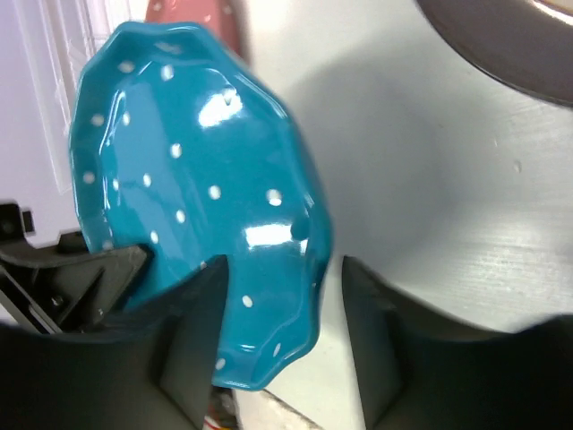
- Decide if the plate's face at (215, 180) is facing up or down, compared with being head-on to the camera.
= down
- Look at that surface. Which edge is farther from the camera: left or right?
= left
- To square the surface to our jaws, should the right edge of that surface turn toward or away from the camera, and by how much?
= turn it away from the camera by 37 degrees
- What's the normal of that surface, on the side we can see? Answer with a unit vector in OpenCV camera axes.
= (-0.60, 0.24, -0.76)
